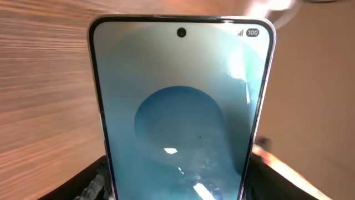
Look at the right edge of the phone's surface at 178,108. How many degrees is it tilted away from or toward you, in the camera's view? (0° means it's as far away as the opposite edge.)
1° away

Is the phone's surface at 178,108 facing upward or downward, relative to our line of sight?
down

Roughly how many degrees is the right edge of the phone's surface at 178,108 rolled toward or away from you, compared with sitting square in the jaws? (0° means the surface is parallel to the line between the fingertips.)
1° away

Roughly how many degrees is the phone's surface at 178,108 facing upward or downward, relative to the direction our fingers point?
7° up

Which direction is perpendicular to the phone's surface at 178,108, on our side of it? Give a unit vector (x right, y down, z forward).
[0.01, 0.32, -0.95]

